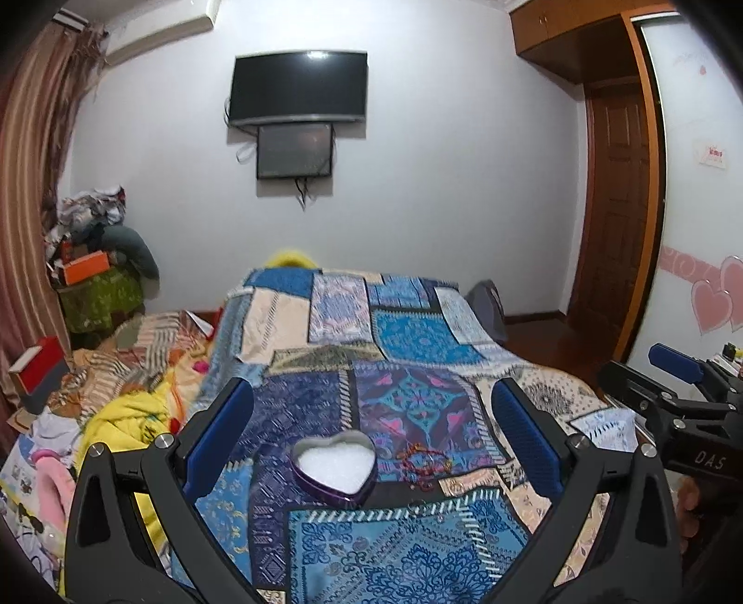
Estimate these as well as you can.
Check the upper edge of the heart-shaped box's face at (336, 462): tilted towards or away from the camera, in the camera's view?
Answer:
away from the camera
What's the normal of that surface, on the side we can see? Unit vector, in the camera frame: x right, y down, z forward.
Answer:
x=0.01, y=-0.95, z=-0.30
